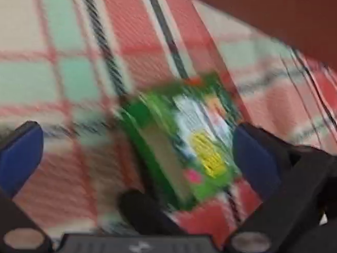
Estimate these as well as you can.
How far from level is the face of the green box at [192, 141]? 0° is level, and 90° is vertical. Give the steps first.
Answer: Normal (right, down, forward): x=0.55, y=-0.35, z=-0.76
Up: x=0.58, y=-0.32, z=-0.75
Result: 2 degrees
